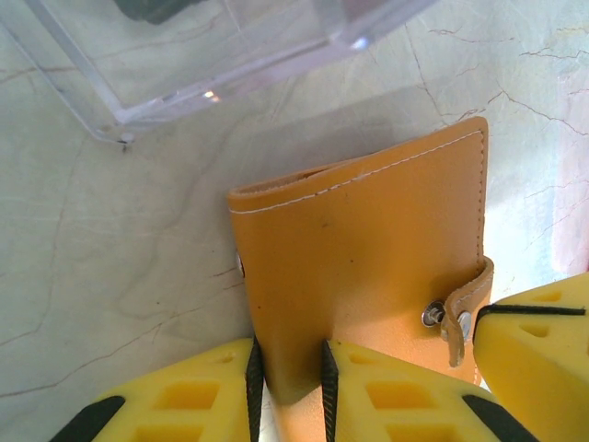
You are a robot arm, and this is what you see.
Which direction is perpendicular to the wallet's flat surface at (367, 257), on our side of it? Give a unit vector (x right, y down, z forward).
(0.48, 0.25, -0.84)
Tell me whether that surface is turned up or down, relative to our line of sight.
down
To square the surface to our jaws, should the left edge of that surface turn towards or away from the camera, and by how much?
turn it away from the camera by 28°
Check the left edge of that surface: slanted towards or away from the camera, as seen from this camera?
towards
